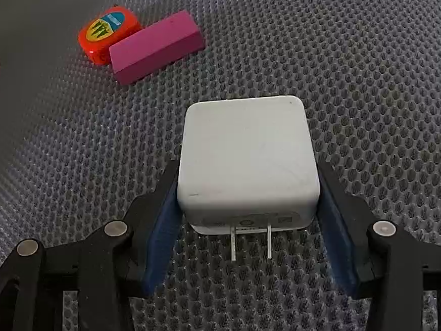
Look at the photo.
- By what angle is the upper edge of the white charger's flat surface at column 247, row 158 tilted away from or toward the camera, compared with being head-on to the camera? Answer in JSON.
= {"direction": "away", "degrees": 28}
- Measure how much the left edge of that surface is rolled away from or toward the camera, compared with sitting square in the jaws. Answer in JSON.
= {"direction": "away", "degrees": 6}
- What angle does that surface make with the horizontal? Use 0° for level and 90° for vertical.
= 5 degrees.
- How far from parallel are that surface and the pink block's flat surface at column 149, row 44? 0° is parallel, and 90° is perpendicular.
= 7 degrees.
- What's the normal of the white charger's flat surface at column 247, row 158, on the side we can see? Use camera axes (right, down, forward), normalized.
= (-0.17, -0.46, -0.87)
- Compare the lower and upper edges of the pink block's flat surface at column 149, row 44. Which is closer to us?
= Lower.
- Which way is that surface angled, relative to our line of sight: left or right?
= Left.
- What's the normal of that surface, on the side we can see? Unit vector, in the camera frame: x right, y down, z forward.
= (-0.22, -0.35, -0.91)
